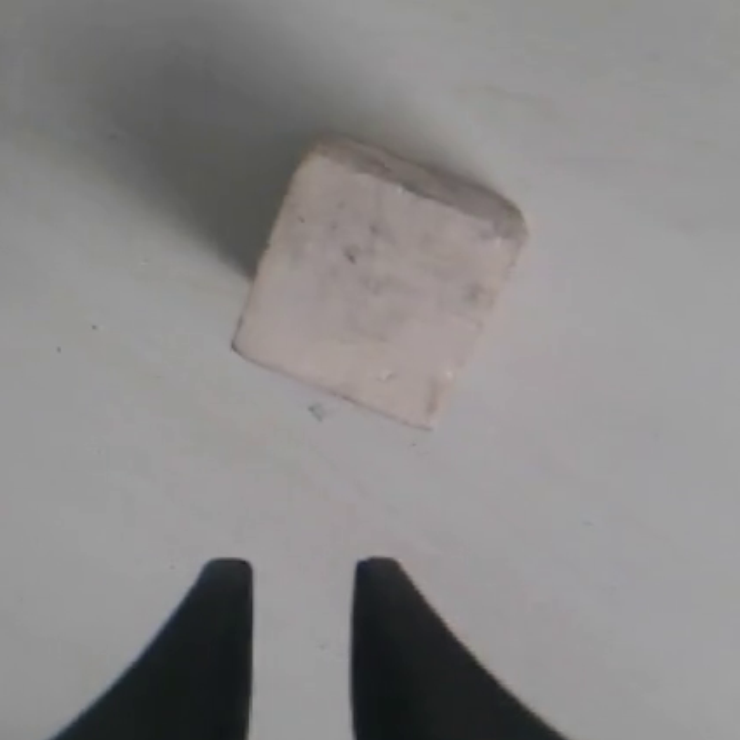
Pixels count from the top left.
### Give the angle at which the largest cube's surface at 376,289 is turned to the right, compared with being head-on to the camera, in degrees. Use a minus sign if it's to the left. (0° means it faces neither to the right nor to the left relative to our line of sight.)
-7

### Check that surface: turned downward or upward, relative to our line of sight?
Down.

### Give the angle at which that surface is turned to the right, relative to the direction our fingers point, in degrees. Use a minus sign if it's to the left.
-13

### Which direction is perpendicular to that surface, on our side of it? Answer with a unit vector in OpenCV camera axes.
x=-0.14, y=0.29, z=-0.95

